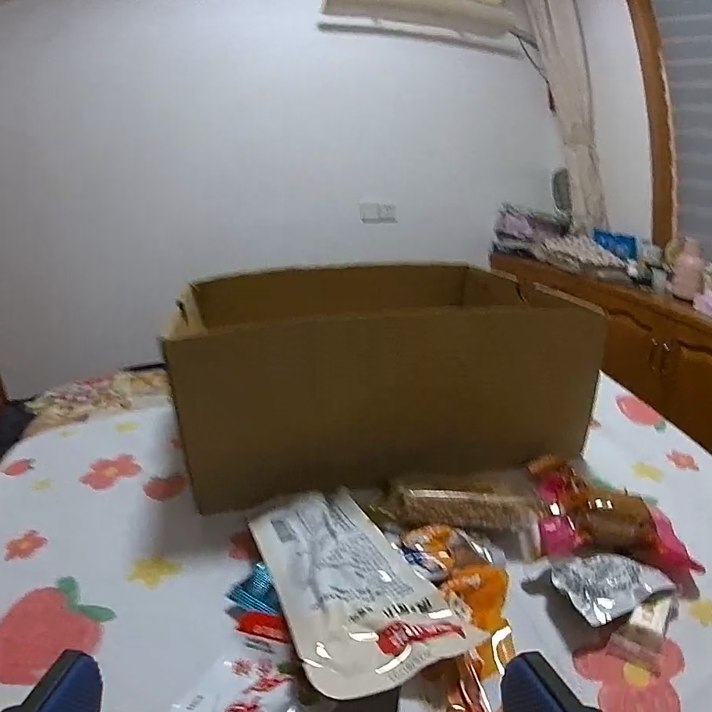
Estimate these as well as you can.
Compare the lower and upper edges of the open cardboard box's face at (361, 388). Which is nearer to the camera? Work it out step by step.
Normal (right, down, forward): (0.26, 0.32, -0.91)
Result: The upper edge.

